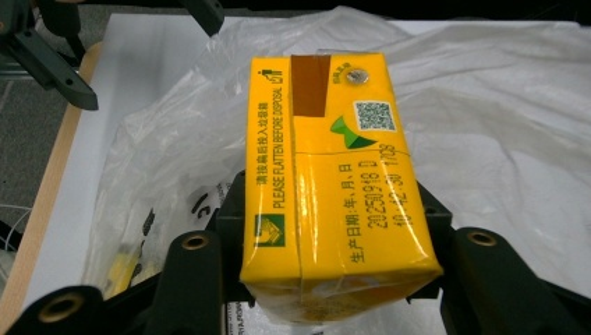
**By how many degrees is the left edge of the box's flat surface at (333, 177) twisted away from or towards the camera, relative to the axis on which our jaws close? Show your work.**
Normal (right, down, forward): [-0.04, -0.48, -0.88]
Line between the fingertips: [1.00, 0.01, 0.01]
Result: Away from the camera by 3°

